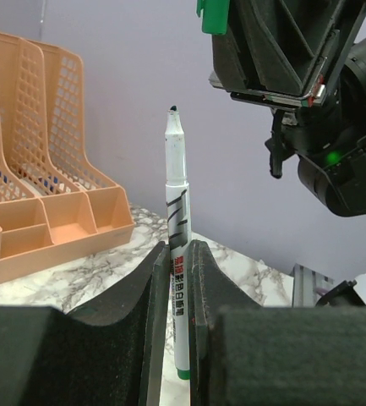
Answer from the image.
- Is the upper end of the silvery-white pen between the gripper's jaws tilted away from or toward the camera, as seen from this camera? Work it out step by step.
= Ends: upper 173,106; lower 184,379
Axis, lower to upper (right, down, forward): x=-0.03, y=-0.98, z=-0.18
Result: Toward the camera.
